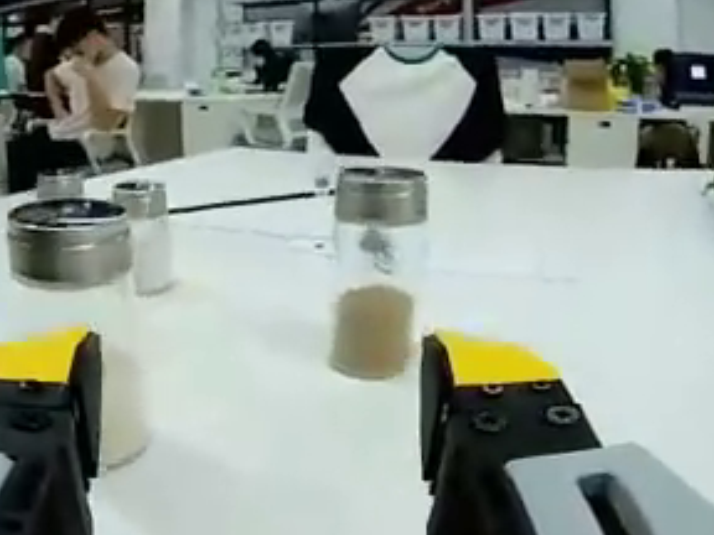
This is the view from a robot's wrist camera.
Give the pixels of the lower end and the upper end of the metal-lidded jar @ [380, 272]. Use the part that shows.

[371, 377] and [386, 167]

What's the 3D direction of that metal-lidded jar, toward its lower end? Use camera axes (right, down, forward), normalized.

[-0.04, 0.94, 0.34]

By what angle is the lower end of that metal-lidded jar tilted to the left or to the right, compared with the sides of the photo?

left by 4°

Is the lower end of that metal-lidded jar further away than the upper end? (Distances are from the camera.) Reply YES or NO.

YES

